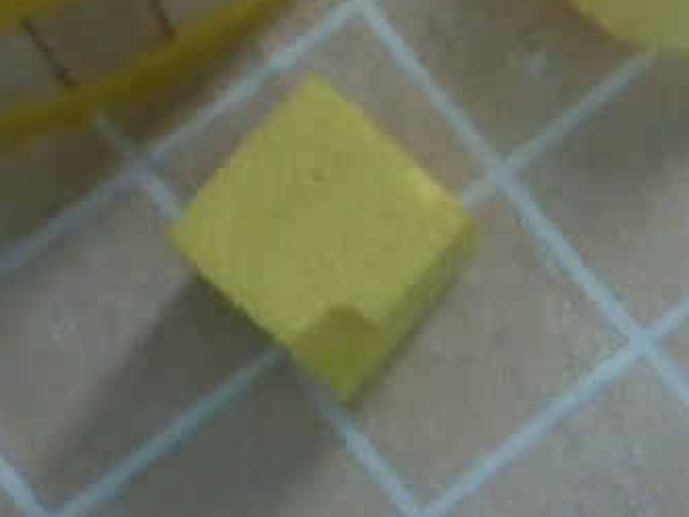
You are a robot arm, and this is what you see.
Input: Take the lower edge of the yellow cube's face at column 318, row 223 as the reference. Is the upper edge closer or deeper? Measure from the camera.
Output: deeper
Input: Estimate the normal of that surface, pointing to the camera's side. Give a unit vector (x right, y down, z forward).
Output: x=-0.07, y=-0.24, z=-0.97
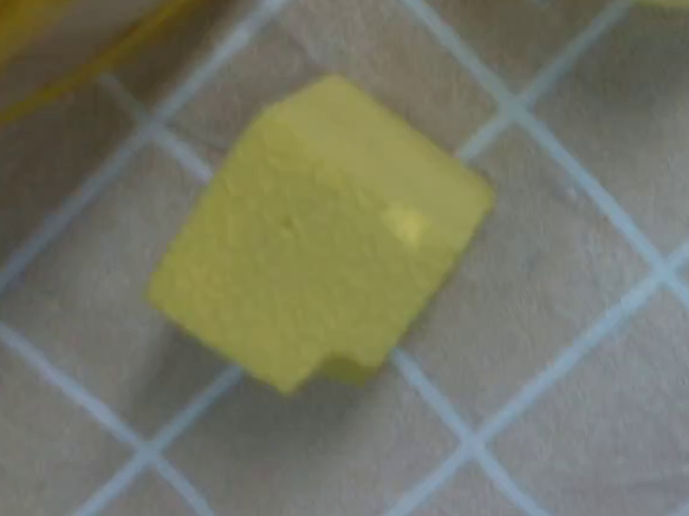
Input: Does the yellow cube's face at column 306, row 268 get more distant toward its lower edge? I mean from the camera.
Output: yes
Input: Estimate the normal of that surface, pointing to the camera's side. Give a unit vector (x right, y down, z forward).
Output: x=-0.31, y=0.22, z=-0.92
